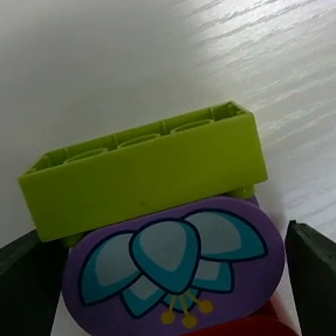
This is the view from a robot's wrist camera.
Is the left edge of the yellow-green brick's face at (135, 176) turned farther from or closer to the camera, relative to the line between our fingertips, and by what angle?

closer to the camera by 4 degrees

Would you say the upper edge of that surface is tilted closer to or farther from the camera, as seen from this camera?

closer to the camera

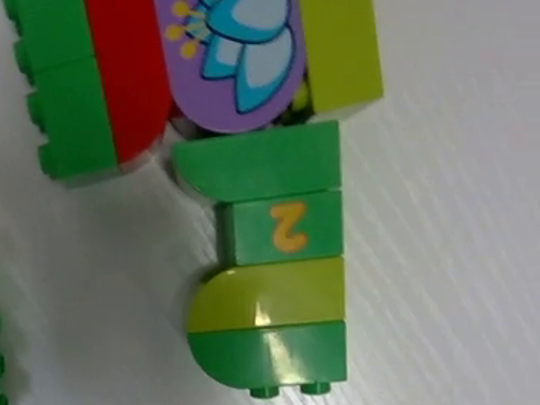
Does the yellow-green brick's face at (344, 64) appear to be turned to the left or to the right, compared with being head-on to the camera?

to the right

